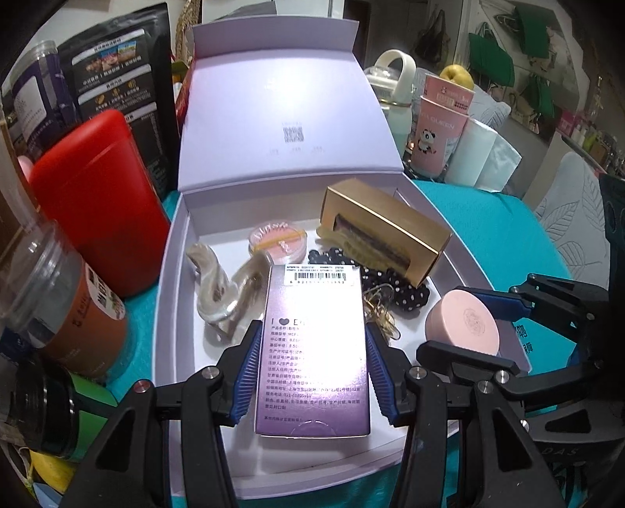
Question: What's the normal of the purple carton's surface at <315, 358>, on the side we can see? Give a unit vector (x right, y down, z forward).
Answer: x=0.04, y=-0.61, z=-0.79

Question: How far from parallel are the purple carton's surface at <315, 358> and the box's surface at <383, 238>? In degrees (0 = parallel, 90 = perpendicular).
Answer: 80 degrees

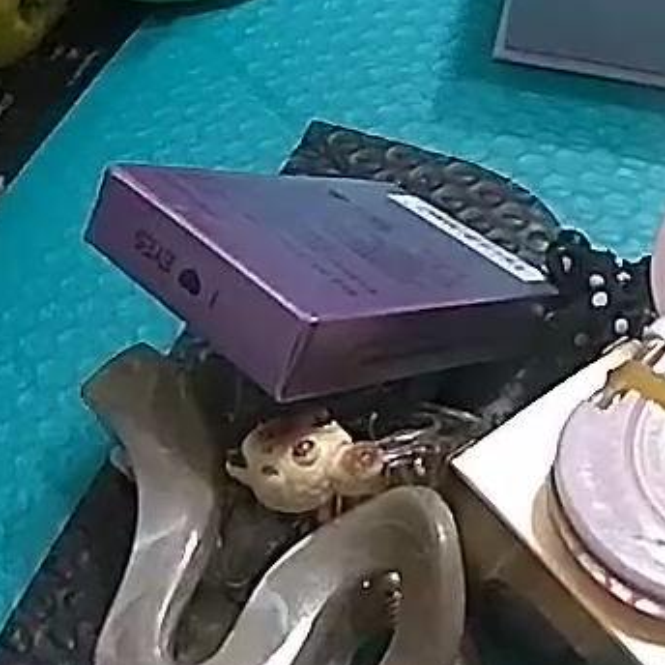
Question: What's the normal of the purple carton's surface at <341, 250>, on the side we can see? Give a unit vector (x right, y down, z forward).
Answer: x=0.42, y=-0.83, z=-0.38

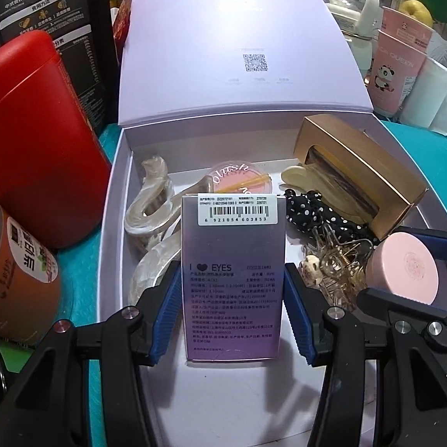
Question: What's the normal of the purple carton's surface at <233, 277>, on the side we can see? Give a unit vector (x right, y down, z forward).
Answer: x=0.00, y=0.06, z=-1.00

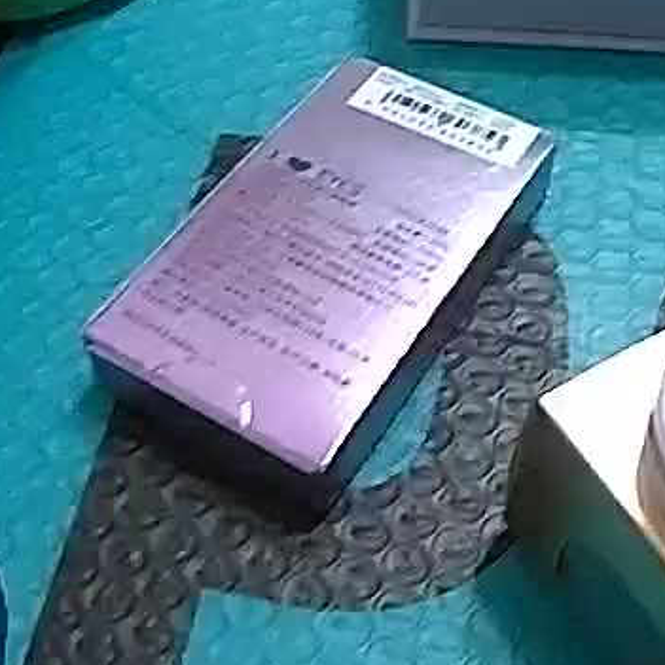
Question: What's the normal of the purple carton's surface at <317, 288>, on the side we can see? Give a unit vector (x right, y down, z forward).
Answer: x=0.00, y=-0.59, z=-0.81

